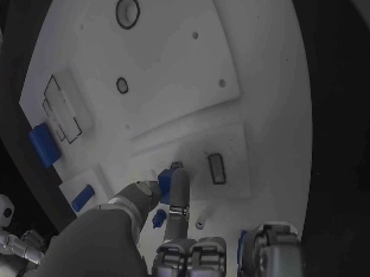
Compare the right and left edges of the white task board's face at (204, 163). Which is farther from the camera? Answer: Left.
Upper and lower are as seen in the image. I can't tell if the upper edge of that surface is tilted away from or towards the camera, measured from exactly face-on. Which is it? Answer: Towards.
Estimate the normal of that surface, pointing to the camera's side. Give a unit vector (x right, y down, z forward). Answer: x=-0.33, y=0.35, z=-0.88
